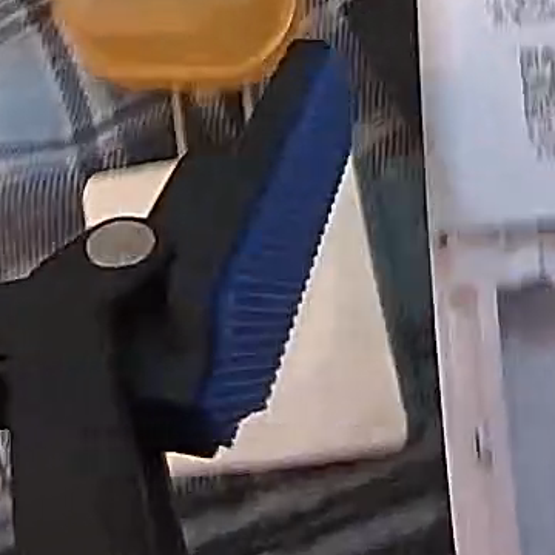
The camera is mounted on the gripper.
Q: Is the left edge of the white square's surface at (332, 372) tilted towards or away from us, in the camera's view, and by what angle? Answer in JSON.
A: {"direction": "away", "degrees": 11}
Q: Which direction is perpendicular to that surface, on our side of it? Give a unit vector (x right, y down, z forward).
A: x=-0.25, y=-0.05, z=-0.97
